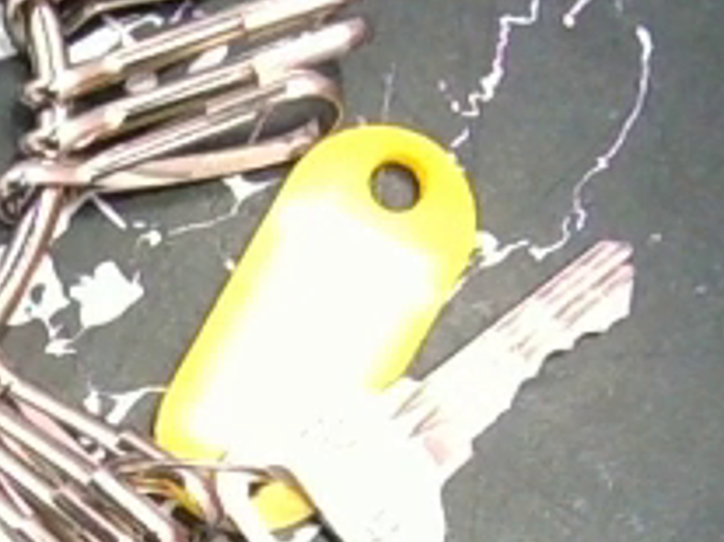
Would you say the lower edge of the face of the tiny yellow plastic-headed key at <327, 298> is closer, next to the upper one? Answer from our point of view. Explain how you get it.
Normal (right, down, forward): x=0.27, y=-0.29, z=-0.92
Result: Yes

